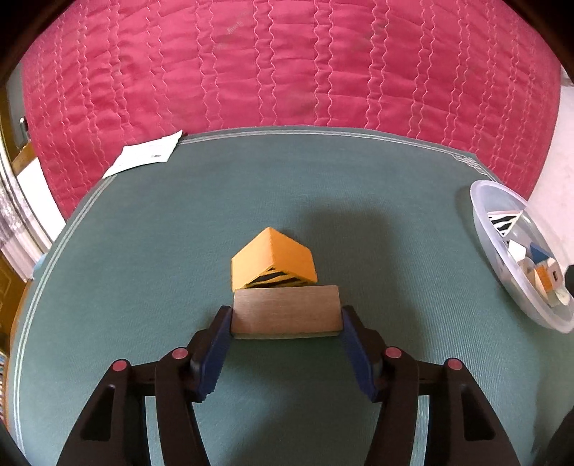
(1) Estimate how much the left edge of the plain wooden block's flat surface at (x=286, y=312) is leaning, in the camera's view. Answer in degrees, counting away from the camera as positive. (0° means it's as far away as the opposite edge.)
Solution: 2
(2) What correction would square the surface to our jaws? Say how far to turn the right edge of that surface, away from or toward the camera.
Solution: Turn it 2° away from the camera
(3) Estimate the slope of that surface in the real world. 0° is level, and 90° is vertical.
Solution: 5°
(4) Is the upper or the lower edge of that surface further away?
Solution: Upper
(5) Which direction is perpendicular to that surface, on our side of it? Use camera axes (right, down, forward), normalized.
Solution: [-0.03, -0.63, -0.78]
